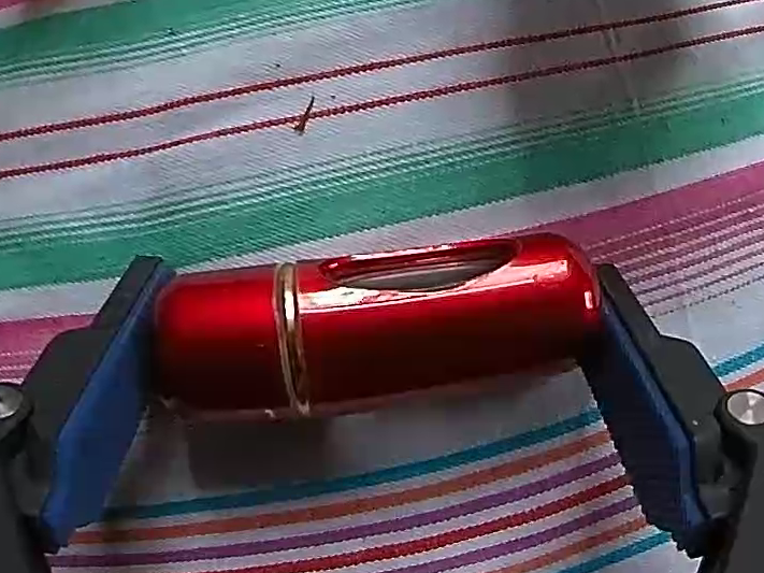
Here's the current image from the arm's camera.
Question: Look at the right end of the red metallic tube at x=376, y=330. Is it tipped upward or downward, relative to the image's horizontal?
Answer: Up

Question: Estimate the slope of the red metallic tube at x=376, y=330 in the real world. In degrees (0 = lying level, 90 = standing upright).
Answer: 1°

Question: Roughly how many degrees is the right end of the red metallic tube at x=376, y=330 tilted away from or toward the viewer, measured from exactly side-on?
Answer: Away by 4°

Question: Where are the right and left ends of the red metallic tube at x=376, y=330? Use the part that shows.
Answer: x=598, y=288 and x=151, y=354

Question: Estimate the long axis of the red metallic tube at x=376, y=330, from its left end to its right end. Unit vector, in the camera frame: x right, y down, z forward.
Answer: (0.99, -0.15, 0.08)

